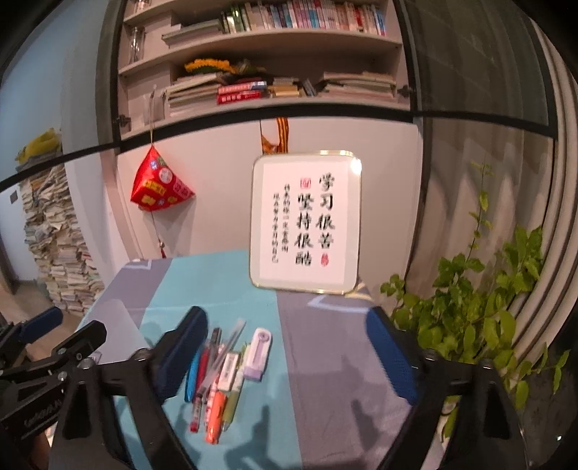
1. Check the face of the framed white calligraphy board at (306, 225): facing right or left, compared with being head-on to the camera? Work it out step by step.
Normal (right, down, forward): [-0.22, 0.01, -0.97]
Result: left
